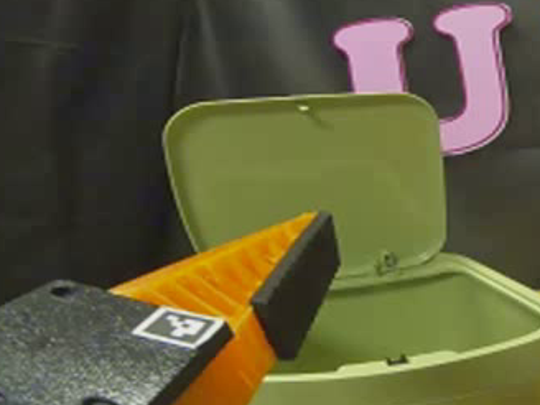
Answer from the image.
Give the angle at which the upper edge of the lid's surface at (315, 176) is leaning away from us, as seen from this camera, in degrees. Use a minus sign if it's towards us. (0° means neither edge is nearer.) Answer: -14
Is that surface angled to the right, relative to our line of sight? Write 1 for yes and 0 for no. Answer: 1
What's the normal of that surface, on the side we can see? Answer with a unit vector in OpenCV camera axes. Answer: x=0.09, y=0.30, z=-0.95
